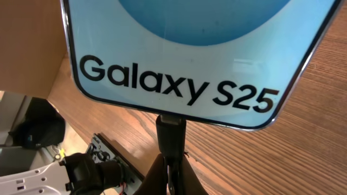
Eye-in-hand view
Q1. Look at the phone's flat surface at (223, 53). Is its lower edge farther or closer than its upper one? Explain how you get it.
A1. Normal (right, down, forward): x=-0.14, y=0.46, z=-0.88
Result: Farther.

